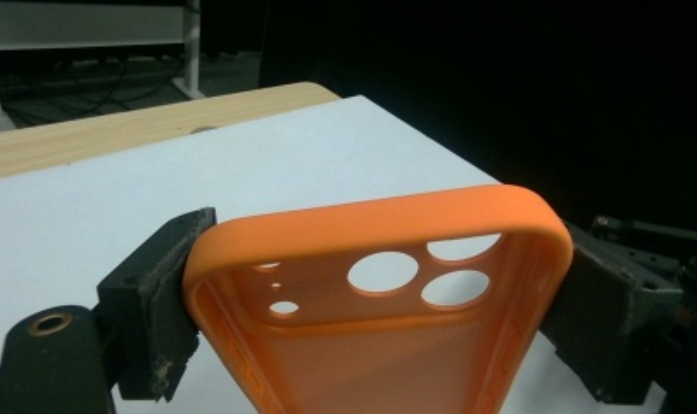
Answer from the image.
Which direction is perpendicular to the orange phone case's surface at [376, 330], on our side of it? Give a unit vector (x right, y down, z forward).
(0.03, 0.63, -0.78)
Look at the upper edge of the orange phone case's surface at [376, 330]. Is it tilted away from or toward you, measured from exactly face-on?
Toward
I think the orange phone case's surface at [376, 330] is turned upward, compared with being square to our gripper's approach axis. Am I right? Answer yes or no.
No
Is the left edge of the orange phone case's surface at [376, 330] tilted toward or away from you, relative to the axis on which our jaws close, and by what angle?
0 degrees
